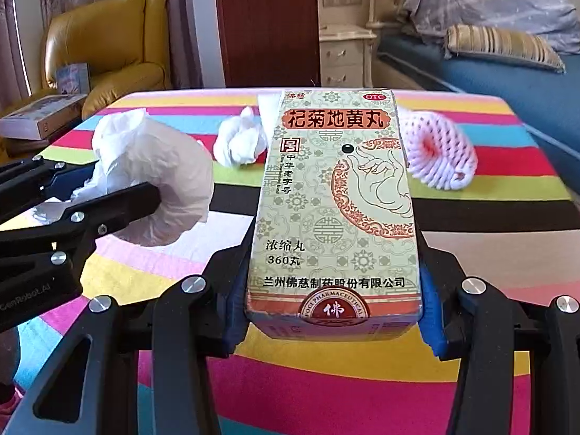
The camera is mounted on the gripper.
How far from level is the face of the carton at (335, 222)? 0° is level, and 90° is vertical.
20 degrees
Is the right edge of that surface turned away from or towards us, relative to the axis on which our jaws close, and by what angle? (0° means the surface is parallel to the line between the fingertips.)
1 degree towards
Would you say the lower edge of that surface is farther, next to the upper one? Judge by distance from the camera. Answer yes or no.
no
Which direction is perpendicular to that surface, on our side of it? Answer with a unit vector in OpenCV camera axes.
[-0.13, -0.49, -0.86]
